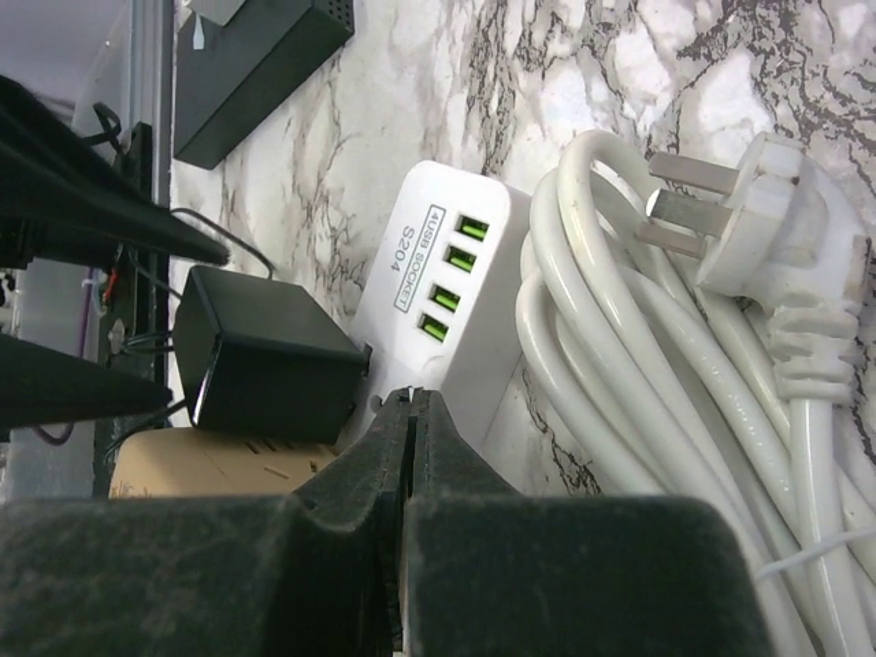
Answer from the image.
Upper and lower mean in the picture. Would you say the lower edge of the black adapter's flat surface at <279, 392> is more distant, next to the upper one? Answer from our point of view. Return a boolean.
True
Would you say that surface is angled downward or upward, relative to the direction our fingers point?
Up
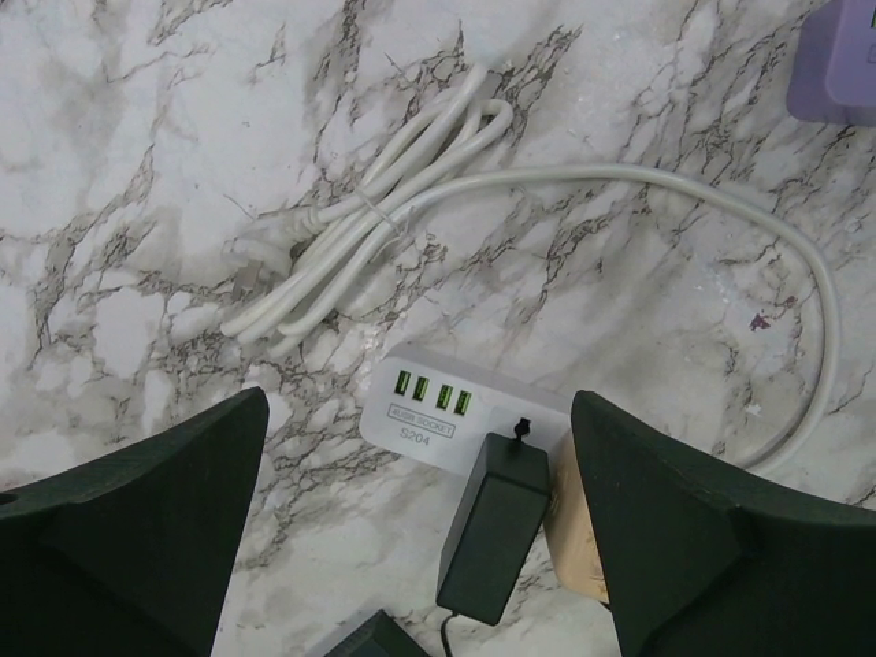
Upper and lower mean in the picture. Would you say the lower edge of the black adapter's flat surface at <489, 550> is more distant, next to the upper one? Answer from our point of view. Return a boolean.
True
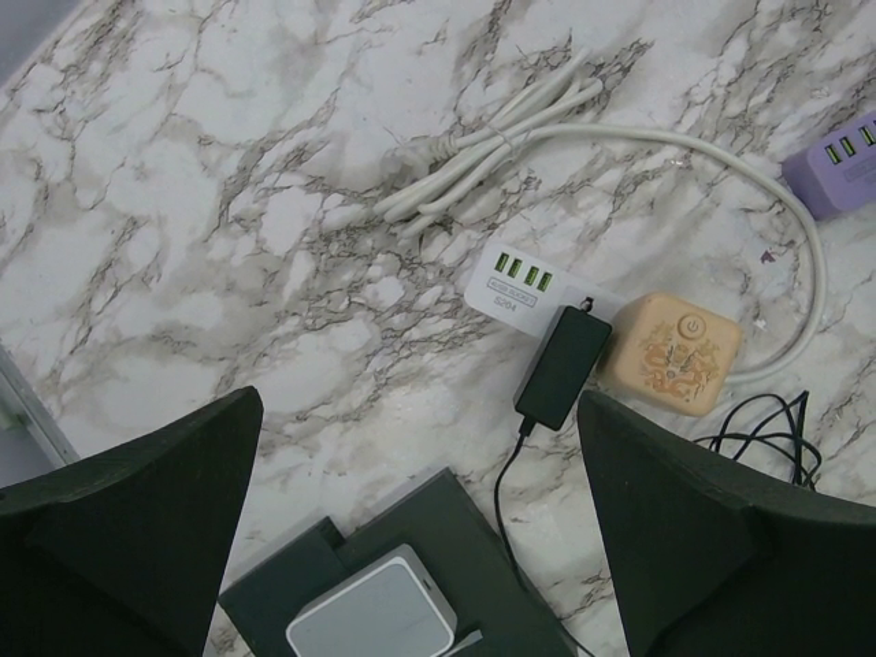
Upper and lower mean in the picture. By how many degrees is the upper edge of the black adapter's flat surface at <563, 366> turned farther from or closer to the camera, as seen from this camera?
Closer by 4 degrees
